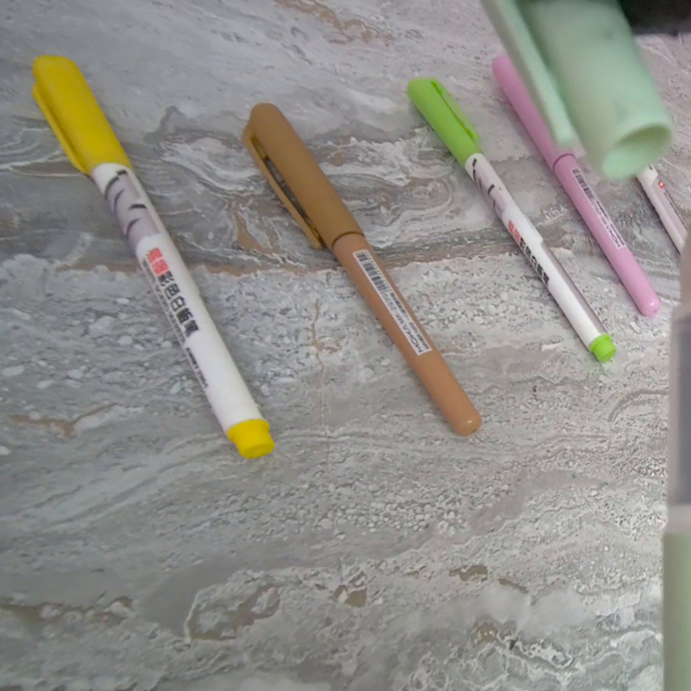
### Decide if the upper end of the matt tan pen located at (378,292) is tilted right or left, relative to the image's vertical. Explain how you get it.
Ends: upper (250,107); lower (474,431)
Result: Left

